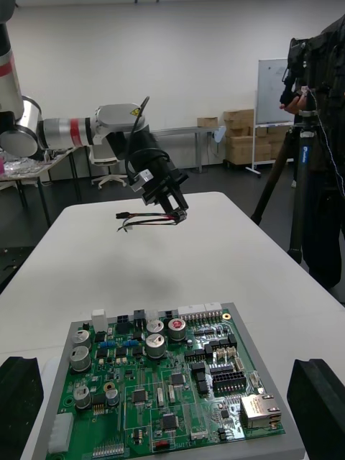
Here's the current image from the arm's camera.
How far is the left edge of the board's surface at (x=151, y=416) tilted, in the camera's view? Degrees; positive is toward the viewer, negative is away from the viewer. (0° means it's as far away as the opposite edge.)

-7

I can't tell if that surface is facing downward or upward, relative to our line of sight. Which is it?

up

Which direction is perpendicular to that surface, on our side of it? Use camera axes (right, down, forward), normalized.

(-0.07, -0.91, -0.41)

